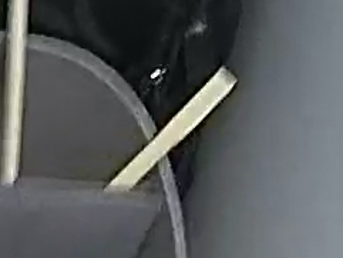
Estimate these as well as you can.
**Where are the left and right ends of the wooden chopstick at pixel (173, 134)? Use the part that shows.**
(112, 194) and (233, 73)

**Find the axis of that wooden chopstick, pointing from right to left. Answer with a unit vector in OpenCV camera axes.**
(-0.72, 0.68, 0.14)

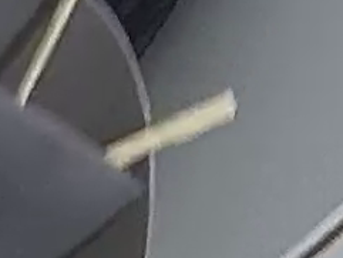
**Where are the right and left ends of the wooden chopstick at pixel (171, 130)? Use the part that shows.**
(237, 101) and (105, 159)

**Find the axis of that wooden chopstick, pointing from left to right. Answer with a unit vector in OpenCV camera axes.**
(0.91, -0.37, 0.20)

